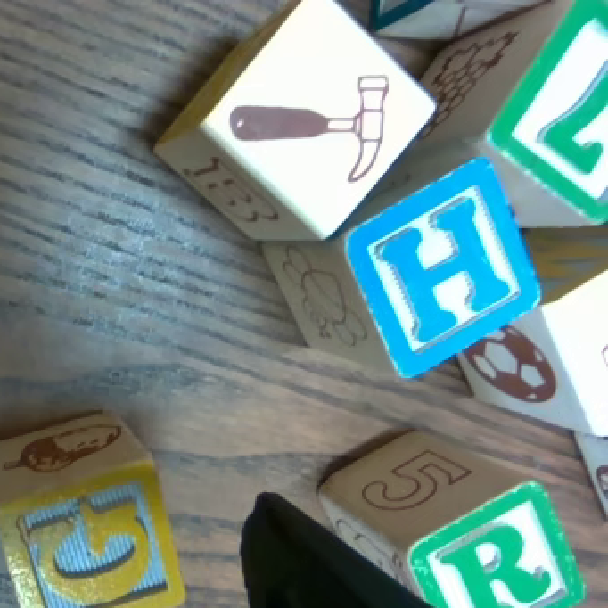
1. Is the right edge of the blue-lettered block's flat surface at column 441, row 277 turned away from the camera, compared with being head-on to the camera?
yes
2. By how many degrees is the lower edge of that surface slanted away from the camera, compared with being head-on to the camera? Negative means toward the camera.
7
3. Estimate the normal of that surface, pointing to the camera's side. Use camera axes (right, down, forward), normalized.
[0.49, 0.13, -0.86]
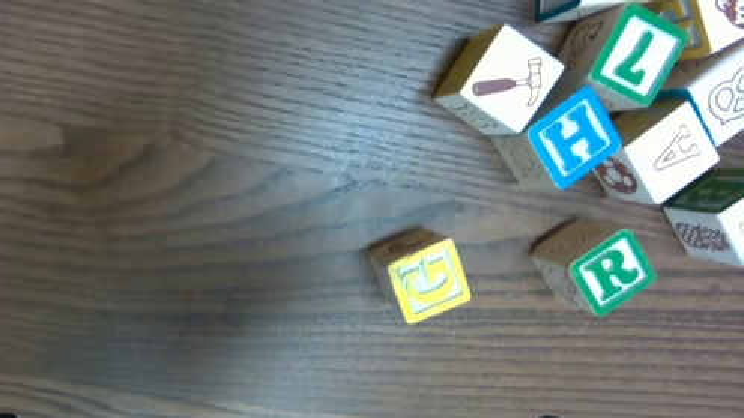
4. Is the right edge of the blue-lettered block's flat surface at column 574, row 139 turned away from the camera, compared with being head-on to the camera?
yes
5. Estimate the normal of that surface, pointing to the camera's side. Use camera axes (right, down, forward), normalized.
[0.24, 0.13, -0.96]
